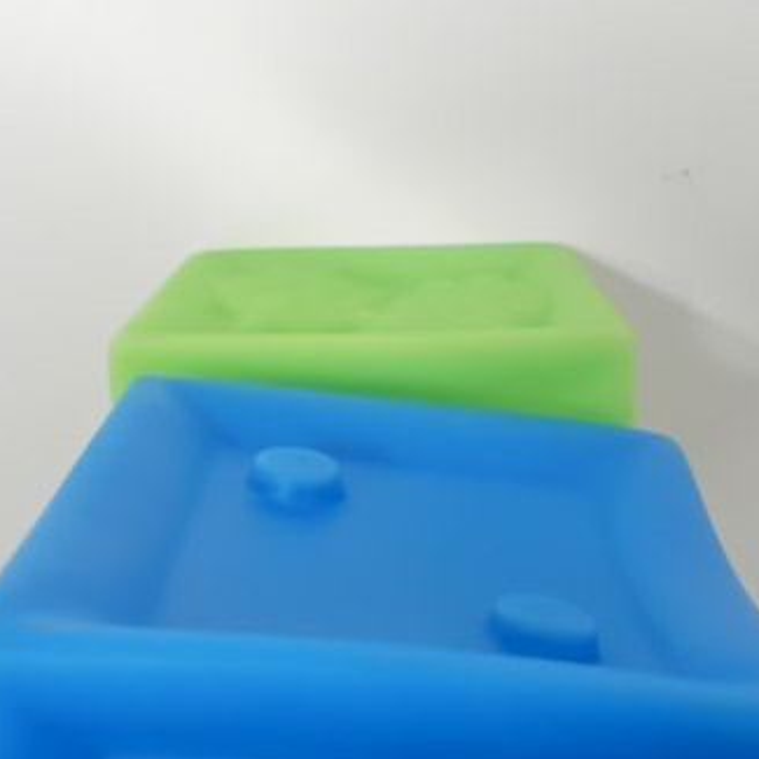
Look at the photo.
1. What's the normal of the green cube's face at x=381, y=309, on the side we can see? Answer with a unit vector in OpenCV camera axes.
(-0.03, -0.95, -0.30)
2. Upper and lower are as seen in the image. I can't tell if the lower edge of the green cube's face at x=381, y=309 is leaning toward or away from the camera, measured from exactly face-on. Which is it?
Toward.
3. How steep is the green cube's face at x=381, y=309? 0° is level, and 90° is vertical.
88 degrees.
